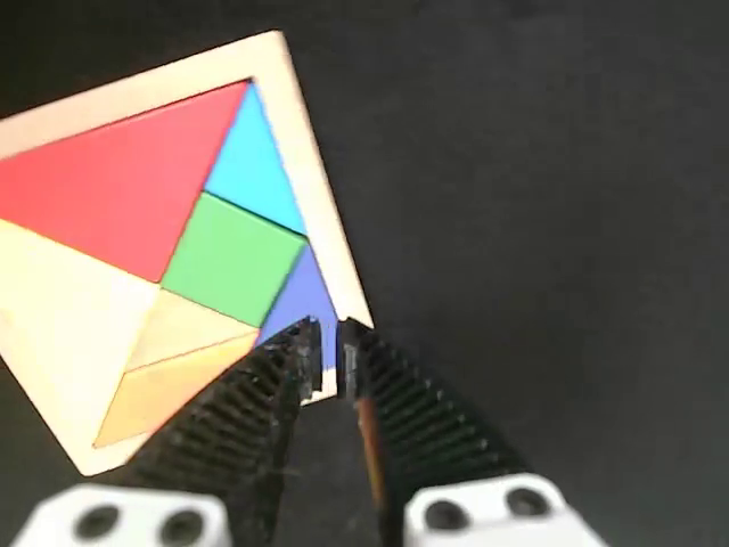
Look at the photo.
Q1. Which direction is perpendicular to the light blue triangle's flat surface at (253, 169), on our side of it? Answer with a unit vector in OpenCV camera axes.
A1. x=0.11, y=0.36, z=-0.93

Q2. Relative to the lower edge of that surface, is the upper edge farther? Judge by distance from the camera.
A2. nope

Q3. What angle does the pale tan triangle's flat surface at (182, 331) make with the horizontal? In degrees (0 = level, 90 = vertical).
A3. 1 degree

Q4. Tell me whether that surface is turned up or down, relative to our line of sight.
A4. down

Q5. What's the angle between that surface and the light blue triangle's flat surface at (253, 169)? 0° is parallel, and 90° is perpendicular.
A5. 2 degrees

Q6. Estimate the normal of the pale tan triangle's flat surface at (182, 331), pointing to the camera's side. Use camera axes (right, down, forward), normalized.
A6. x=0.10, y=0.33, z=-0.94

